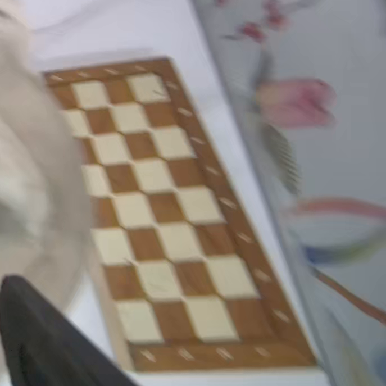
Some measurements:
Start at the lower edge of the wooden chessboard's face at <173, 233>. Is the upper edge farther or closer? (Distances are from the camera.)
farther
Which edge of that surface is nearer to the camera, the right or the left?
left
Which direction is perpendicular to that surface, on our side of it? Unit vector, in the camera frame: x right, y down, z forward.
x=0.50, y=-0.24, z=-0.83
